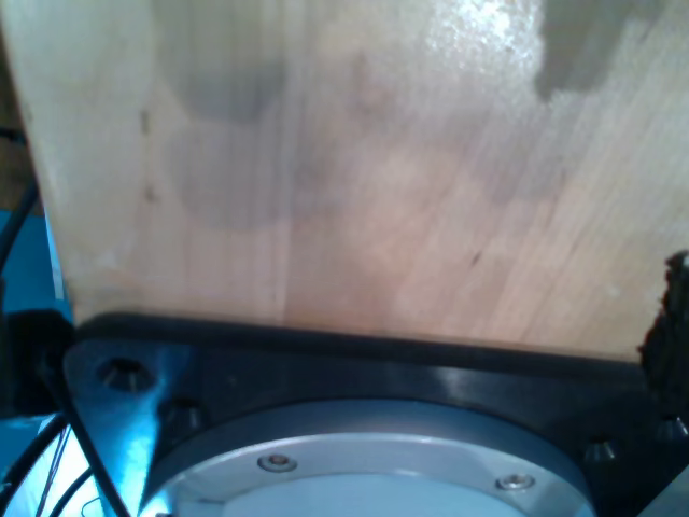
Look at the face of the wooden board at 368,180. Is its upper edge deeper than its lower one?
No.
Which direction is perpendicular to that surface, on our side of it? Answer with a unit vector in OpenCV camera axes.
(-0.01, 0.69, -0.72)
